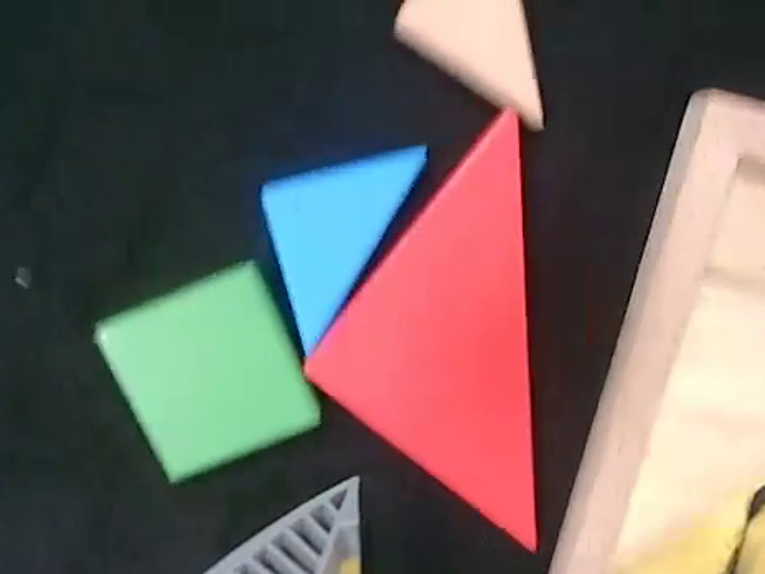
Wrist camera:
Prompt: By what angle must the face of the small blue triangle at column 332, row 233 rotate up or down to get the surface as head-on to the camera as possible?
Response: turn it 5° up

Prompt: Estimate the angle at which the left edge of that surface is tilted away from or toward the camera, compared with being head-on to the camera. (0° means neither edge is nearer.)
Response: 5° away

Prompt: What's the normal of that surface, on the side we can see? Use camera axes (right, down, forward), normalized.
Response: (-0.03, 0.16, -0.99)

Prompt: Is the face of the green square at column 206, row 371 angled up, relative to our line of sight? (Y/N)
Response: N

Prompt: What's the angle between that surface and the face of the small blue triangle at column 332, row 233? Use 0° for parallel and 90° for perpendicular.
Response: 5°

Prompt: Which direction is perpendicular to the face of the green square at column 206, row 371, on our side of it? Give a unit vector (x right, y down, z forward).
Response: (0.05, 0.14, -0.99)

